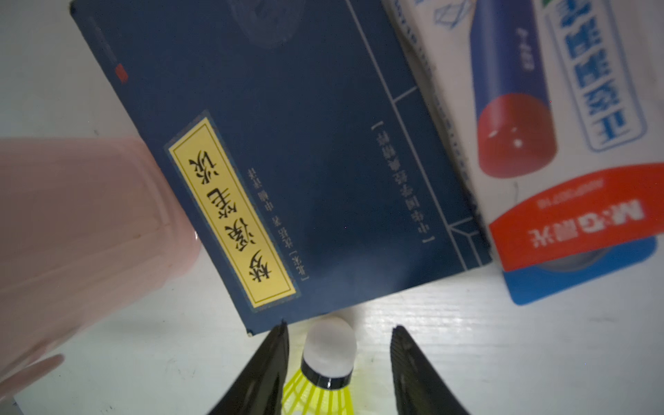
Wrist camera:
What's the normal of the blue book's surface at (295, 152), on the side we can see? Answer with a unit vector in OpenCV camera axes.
(-0.30, 0.27, -0.92)
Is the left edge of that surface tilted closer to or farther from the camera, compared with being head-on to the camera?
Farther.
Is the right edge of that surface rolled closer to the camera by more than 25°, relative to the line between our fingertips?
No.
